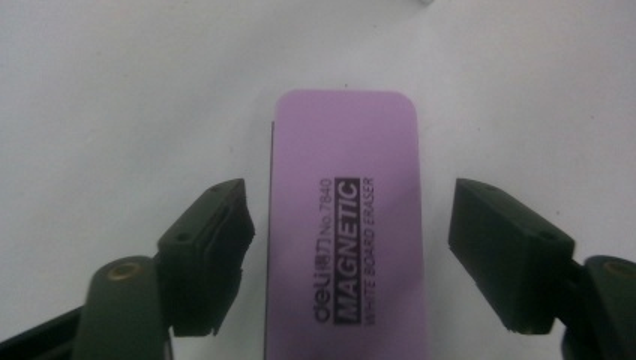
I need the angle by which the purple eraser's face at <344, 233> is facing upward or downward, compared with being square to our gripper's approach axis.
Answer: up by 29 degrees
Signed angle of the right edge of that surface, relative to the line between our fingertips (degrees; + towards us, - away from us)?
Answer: -2
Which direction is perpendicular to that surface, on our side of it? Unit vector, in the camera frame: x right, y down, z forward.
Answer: [0.03, -0.21, -0.98]
